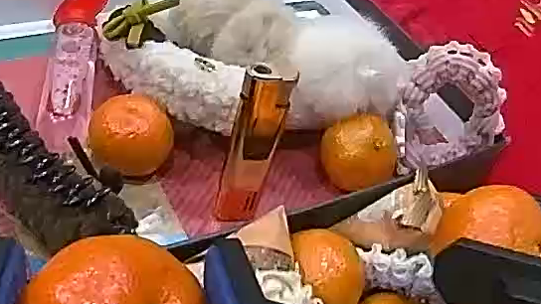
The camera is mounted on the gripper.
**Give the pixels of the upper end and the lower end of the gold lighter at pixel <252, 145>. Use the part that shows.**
<271, 66> and <232, 223>

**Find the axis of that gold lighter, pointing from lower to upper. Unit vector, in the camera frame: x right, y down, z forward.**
(0.20, -0.72, -0.67)

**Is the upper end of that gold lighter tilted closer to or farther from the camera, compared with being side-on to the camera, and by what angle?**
Closer to the camera by 42°

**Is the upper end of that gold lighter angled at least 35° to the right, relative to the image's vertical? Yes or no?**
No

